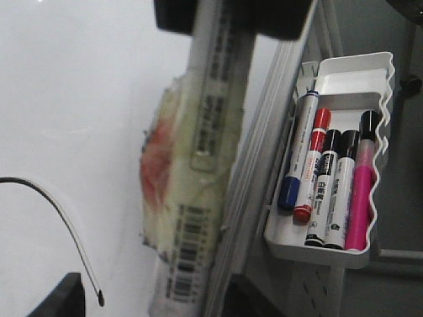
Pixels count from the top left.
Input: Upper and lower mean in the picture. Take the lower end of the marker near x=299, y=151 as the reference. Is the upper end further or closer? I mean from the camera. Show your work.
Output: Ends: upper x=313, y=90; lower x=285, y=209
Axis, lower to upper (right, down, forward): x=0.27, y=-0.77, z=0.58
Result: further
